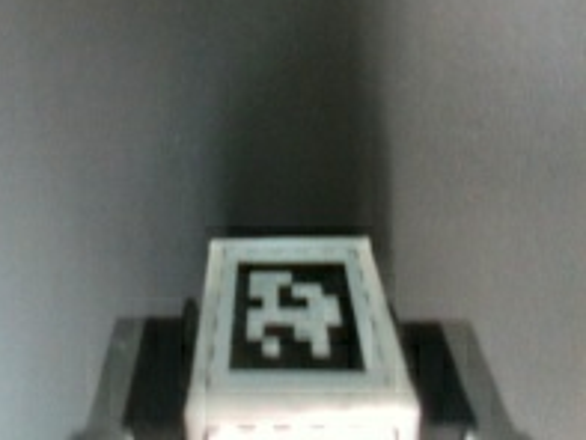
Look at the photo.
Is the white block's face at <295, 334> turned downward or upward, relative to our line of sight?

upward

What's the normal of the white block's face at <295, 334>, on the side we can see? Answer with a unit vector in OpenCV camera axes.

(0.06, -0.91, -0.41)

